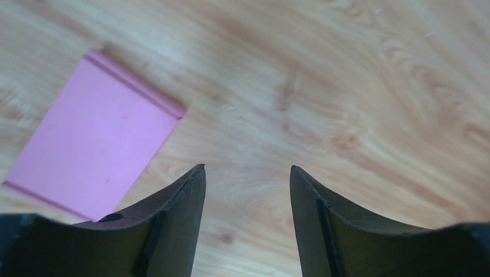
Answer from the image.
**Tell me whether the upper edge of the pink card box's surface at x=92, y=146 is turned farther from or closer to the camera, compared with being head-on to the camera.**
Closer

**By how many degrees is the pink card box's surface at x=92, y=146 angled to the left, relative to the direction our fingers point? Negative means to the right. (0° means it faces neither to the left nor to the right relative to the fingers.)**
-15

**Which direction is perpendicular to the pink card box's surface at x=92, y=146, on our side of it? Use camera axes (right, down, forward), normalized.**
x=0.20, y=0.21, z=-0.96

